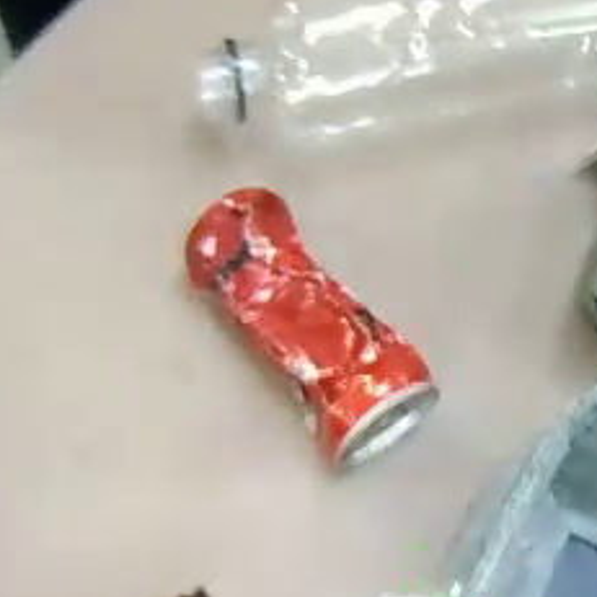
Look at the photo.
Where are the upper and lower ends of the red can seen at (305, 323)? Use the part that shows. (211, 207) and (402, 436)
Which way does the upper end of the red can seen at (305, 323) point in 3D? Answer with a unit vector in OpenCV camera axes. x=-0.59, y=-0.68, z=0.43
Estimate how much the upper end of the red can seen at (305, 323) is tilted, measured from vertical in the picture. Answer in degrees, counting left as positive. 40
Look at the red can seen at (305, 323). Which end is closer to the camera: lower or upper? the lower end
